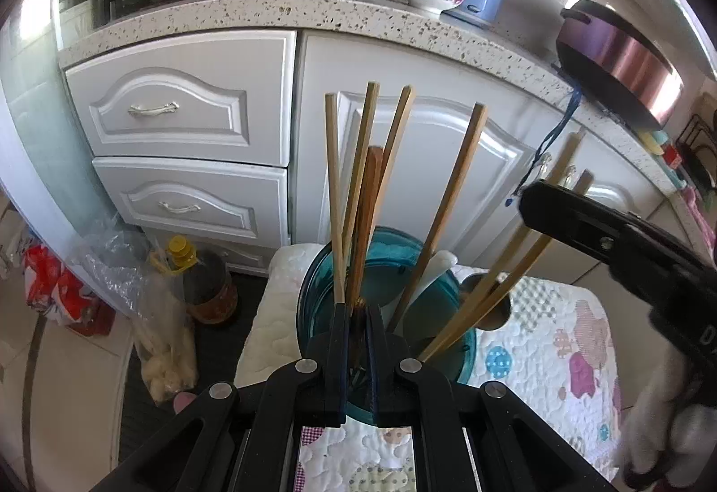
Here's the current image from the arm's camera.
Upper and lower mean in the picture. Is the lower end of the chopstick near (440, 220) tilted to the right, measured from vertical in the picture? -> no
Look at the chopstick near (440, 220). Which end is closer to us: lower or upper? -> upper
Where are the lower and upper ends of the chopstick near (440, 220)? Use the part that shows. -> (388, 332) and (482, 105)
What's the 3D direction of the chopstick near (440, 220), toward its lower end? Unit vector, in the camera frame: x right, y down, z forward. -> x=-0.25, y=0.83, z=0.50
